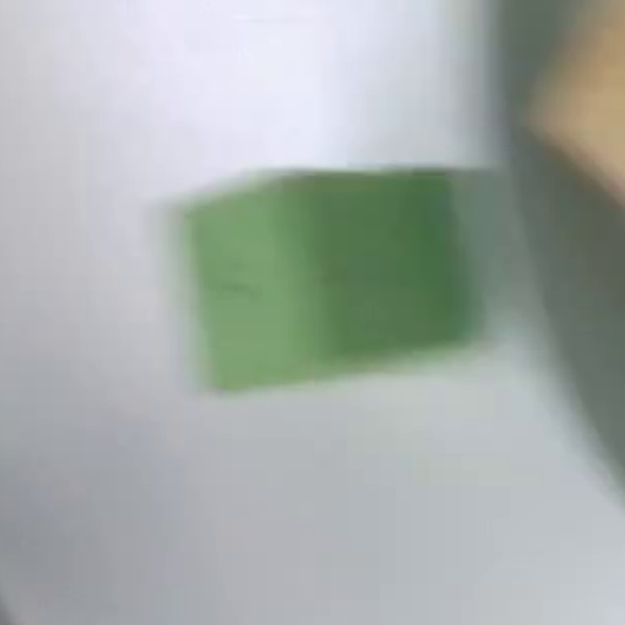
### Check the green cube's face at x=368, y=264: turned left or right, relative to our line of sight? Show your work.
Normal (right, down, forward): (0.55, -0.21, -0.81)
Result: Right

